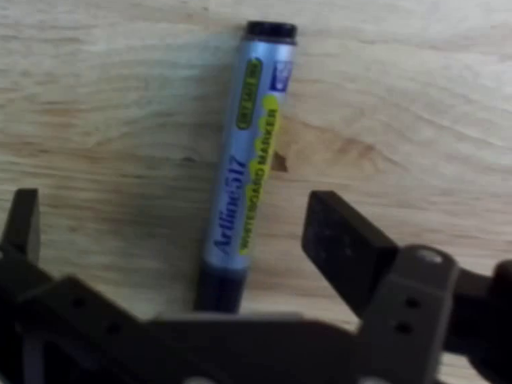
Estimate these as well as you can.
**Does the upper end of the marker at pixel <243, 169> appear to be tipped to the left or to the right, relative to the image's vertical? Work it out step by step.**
Ends: upper <275, 22>; lower <212, 314>
Result: to the right

